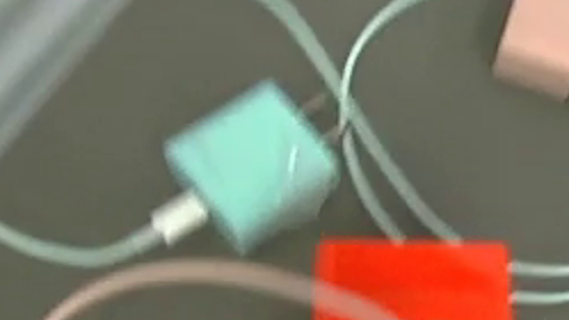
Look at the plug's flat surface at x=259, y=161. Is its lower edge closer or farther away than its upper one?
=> Closer
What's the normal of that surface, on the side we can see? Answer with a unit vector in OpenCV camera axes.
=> [-0.01, -0.38, -0.92]
